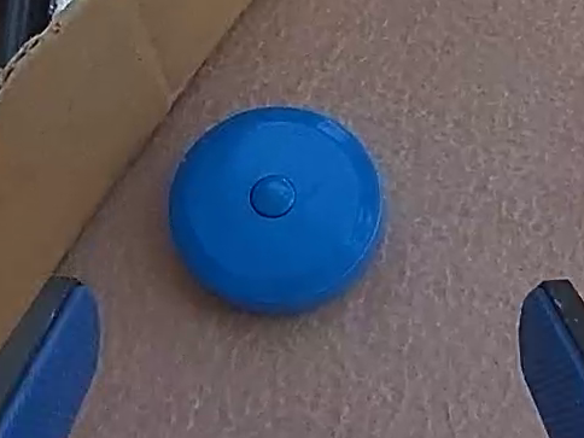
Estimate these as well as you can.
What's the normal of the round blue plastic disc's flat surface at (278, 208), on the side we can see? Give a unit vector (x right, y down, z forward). (-0.08, -0.34, -0.94)
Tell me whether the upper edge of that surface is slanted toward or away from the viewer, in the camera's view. Away.
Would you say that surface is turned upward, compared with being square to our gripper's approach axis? Yep.
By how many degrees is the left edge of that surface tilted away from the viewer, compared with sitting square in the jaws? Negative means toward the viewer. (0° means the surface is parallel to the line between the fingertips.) 4
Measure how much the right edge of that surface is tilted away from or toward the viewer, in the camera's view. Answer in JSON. {"direction": "toward", "degrees": 6}
